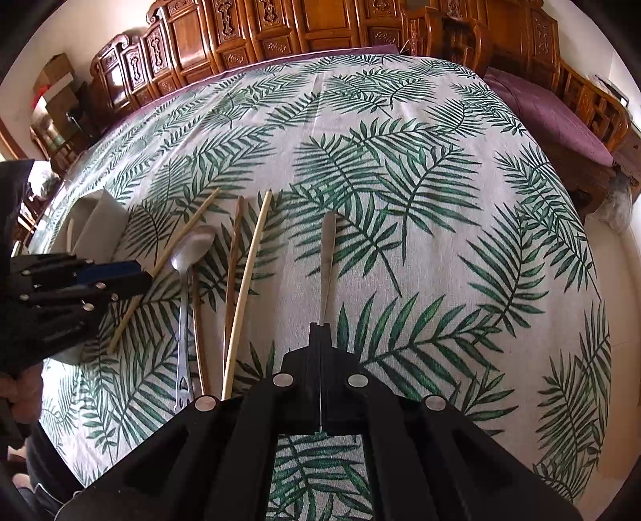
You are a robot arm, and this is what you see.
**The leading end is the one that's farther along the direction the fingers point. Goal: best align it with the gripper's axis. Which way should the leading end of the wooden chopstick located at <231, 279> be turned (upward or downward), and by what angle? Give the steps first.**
Ends: upper <242, 196>; lower <227, 363>
Axis, lower to upper (right, down, forward): (-0.07, -0.88, 0.48)
Fingers: (-0.01, -0.22, 0.98)
Result: Turn it 49° downward

